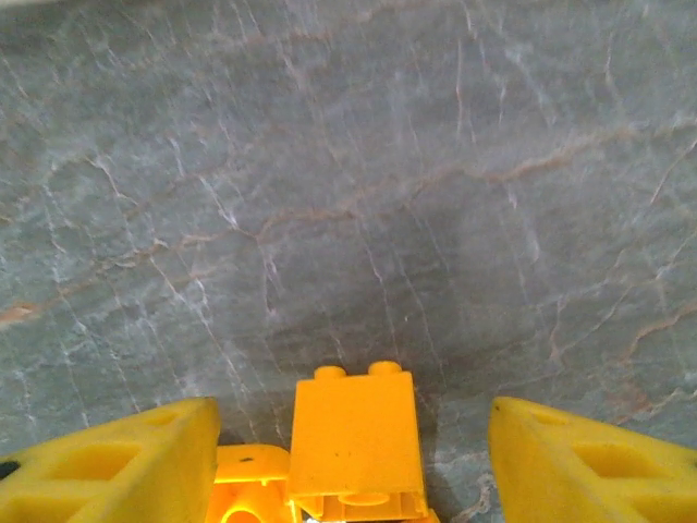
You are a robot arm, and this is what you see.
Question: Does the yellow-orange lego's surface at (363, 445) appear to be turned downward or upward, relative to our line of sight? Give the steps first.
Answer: Normal (right, down, forward): (-0.19, -0.56, -0.81)
Result: up

